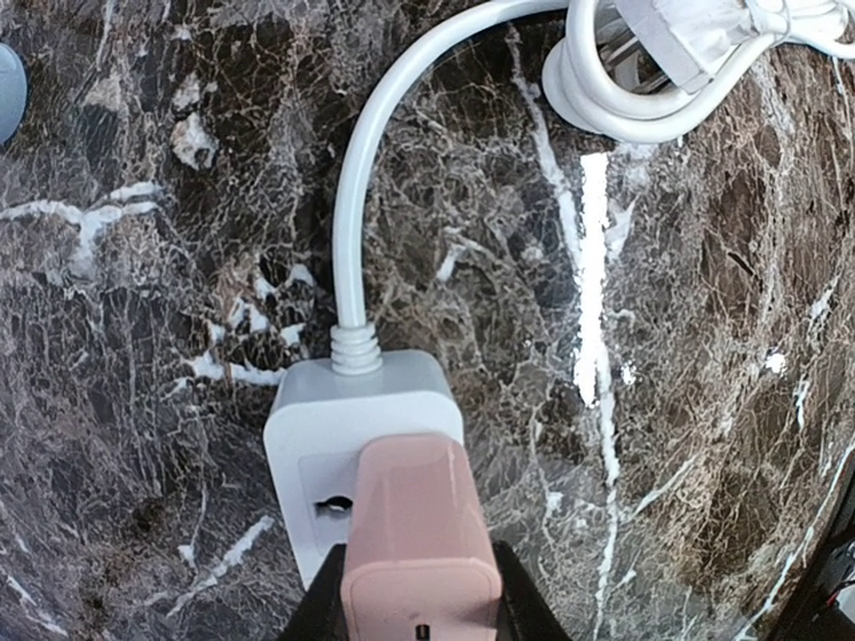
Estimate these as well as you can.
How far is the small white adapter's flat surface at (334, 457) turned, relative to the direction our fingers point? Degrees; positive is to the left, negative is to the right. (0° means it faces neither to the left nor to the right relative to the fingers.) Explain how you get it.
Normal (right, down, forward): x=0.09, y=0.24, z=-0.97
Fingers: x=-0.02, y=-0.40, z=0.92
Result: -5
